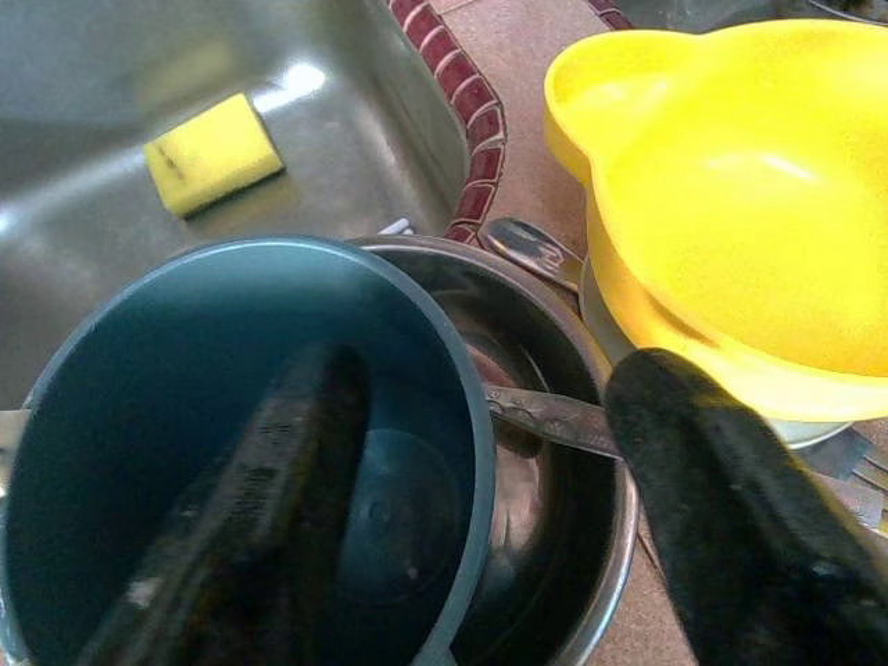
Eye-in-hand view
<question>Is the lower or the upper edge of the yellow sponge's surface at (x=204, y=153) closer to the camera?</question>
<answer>Lower.</answer>
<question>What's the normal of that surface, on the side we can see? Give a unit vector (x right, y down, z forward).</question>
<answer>(-0.07, -0.24, -0.97)</answer>
